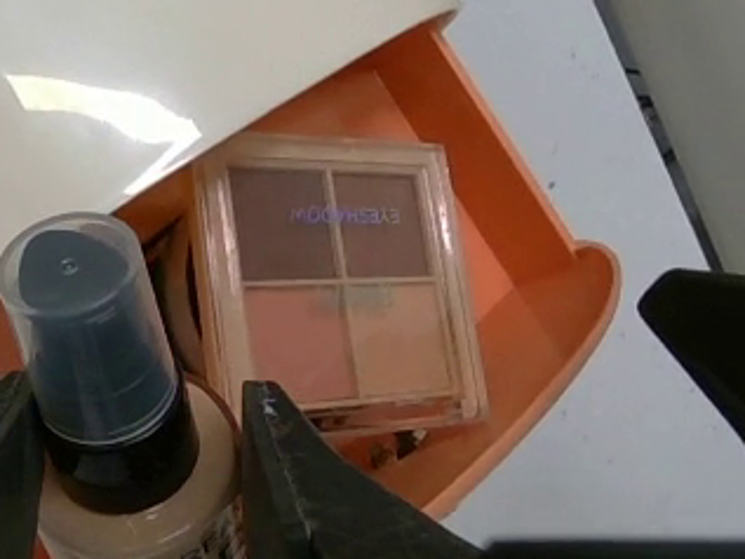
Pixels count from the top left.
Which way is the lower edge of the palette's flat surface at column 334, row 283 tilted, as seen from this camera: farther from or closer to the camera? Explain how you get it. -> Normal (right, down, forward): x=0.57, y=-0.22, z=-0.79
Result: closer
